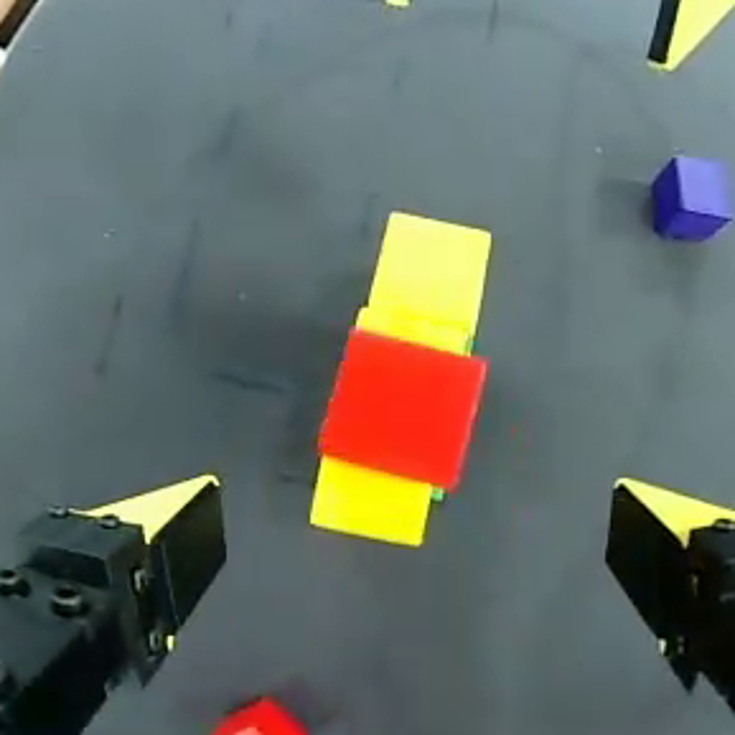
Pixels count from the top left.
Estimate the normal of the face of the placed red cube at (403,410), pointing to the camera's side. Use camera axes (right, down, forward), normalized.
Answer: [-0.05, -0.15, -0.99]
